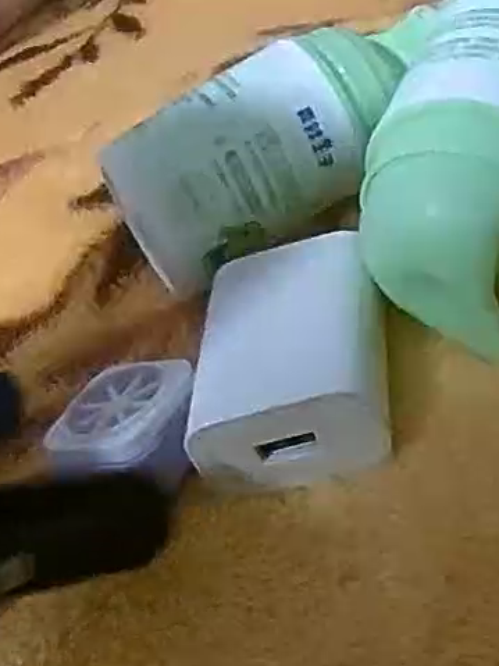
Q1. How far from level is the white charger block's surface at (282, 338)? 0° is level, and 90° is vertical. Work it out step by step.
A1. Normal (right, down, forward): [-0.43, -0.68, -0.59]
Up: [-0.43, -0.69, -0.58]
Result: 1°

